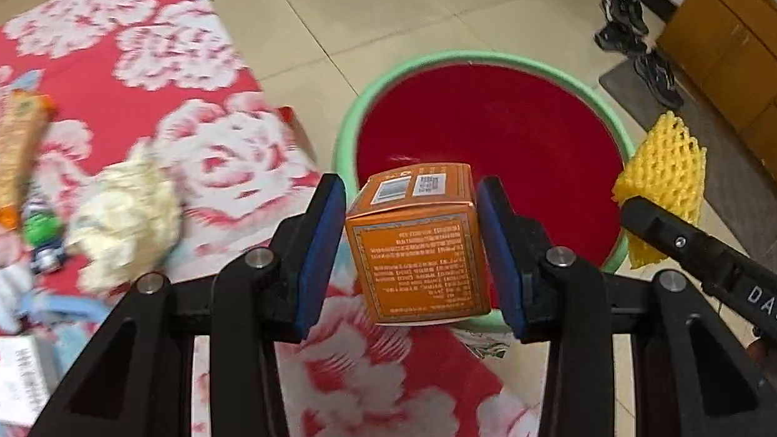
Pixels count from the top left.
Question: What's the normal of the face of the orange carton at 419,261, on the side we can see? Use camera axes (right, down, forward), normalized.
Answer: (-0.15, 0.26, -0.95)

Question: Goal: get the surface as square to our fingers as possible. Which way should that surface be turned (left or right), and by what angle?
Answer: Turn it right by 6°

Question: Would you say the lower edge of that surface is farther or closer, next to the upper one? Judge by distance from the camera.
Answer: Farther

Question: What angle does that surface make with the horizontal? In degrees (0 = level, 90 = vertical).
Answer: 42°

